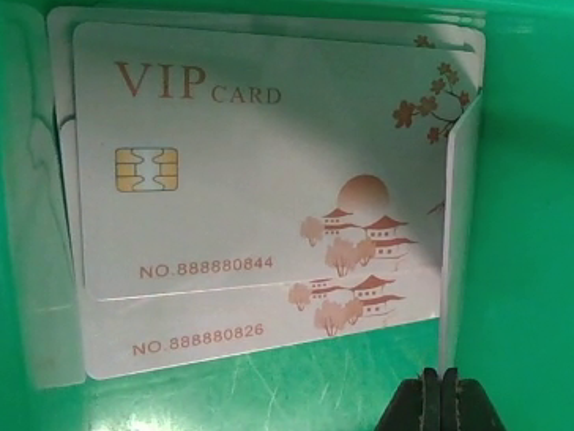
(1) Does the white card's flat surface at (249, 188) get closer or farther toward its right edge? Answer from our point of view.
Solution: Farther.
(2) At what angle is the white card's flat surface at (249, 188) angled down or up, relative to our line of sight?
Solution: Down by 14 degrees.
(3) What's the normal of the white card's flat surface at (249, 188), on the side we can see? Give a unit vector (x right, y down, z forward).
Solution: x=0.24, y=0.27, z=-0.93
